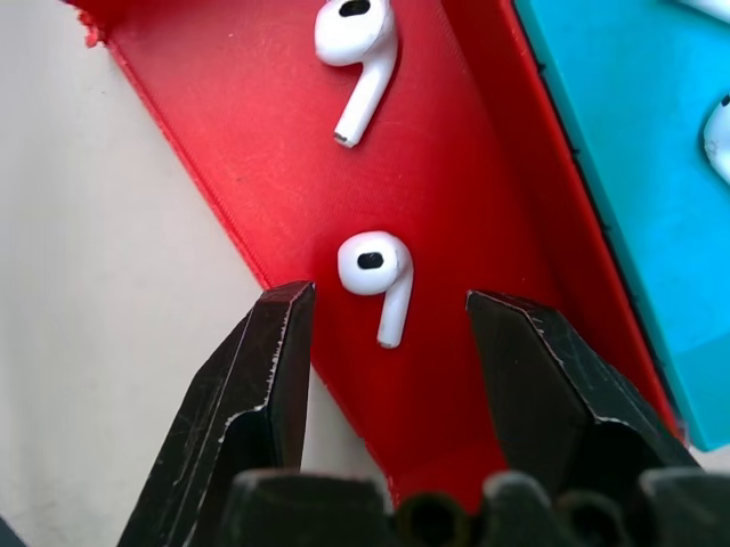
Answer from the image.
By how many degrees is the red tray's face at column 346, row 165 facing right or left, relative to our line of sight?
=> Left by 6°.
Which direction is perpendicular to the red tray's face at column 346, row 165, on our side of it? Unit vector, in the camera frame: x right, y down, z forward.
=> [-0.06, 0.19, -0.98]
